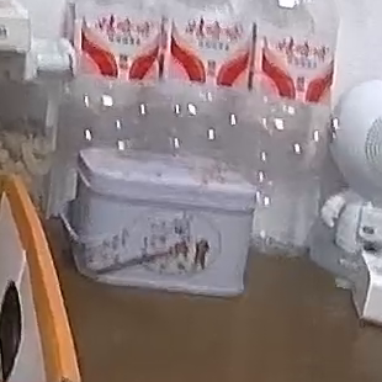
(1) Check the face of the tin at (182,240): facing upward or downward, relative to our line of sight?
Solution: Downward
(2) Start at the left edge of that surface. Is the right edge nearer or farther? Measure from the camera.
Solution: Farther
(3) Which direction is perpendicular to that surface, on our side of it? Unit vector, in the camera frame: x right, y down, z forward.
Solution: x=0.28, y=0.21, z=-0.94
